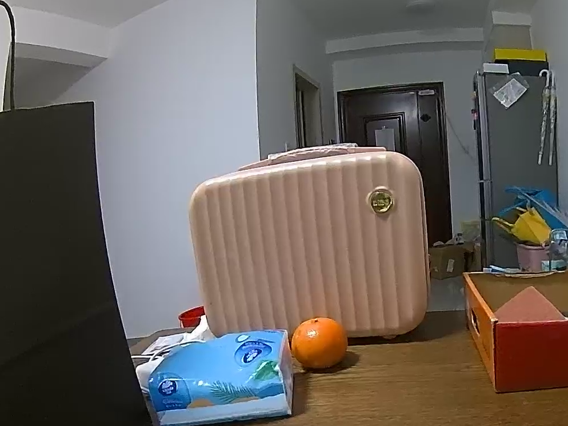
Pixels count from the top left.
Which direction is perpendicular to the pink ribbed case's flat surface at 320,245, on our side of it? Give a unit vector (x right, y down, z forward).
[-0.30, 0.06, -0.95]
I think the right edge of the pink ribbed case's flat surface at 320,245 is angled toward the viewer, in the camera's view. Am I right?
Yes
